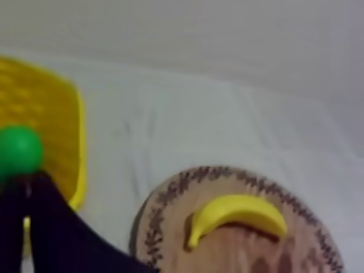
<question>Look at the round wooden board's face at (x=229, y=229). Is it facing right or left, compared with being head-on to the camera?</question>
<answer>Right</answer>
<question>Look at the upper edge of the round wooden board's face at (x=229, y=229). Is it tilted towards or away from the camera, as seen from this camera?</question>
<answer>Away from the camera</answer>
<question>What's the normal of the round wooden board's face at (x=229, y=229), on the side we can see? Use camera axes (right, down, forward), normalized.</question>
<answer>(0.37, -0.73, -0.58)</answer>
